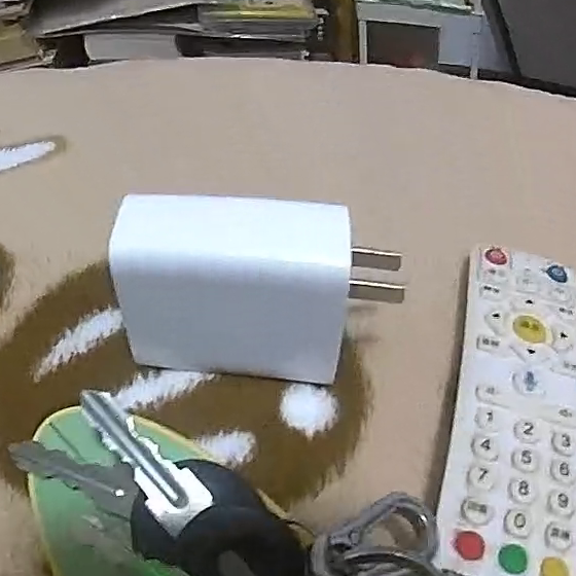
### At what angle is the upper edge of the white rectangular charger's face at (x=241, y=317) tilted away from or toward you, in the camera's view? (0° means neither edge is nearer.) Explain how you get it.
Normal (right, down, forward): (-0.06, 0.69, -0.72)
Result: toward by 47°

